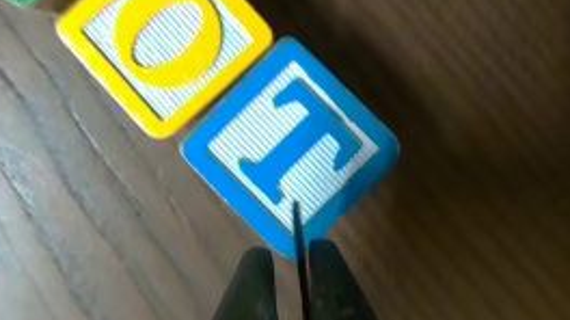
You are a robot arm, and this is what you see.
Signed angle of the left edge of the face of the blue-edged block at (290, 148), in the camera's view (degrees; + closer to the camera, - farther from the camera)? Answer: 0
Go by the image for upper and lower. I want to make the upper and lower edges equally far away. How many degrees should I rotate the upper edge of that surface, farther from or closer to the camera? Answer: Turn it closer to the camera by 2°.
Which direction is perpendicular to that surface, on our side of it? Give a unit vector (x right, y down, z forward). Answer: x=0.00, y=-0.02, z=-1.00
